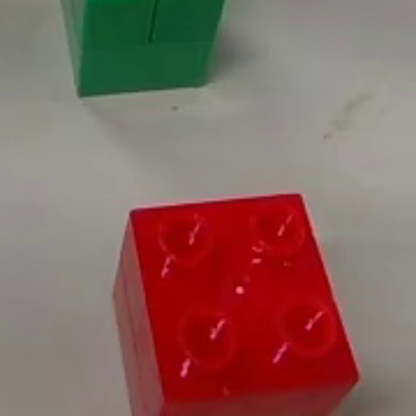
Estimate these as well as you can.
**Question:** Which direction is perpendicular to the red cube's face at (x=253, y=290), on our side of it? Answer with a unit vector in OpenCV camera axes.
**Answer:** [0.09, -0.48, -0.87]

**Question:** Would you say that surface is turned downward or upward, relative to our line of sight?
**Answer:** Upward

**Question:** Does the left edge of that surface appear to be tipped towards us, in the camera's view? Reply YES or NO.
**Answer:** YES

